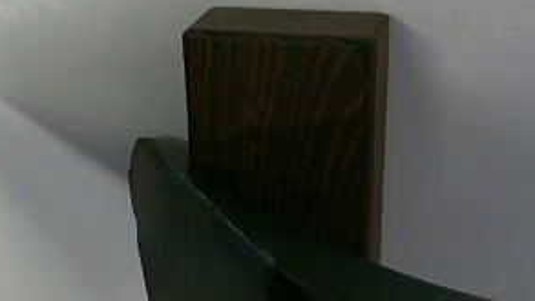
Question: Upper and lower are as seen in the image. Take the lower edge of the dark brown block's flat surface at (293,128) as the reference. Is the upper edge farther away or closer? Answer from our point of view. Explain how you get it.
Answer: Normal (right, down, forward): (-0.25, 0.44, -0.86)
Result: closer

